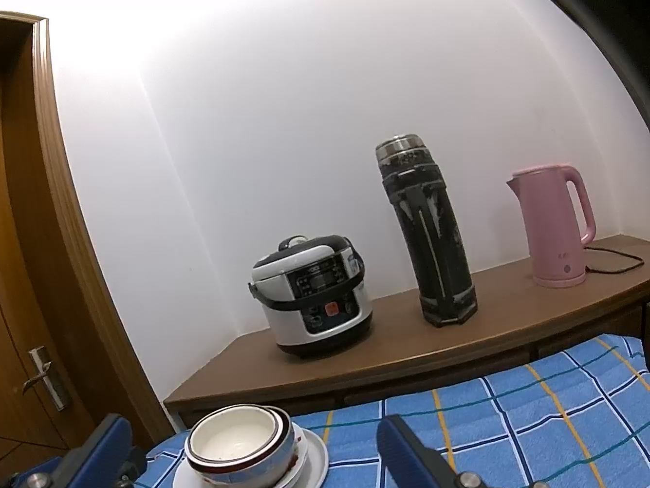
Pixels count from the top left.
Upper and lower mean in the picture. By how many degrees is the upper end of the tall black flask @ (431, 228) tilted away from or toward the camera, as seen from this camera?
3 degrees toward
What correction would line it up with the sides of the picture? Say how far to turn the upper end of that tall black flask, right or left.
turn it 17 degrees right
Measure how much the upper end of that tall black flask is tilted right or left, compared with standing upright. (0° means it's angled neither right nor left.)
1 degree left
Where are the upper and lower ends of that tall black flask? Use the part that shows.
(395, 136) and (453, 325)
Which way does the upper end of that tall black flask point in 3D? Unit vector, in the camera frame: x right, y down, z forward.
x=-0.32, y=-0.95, z=-0.01
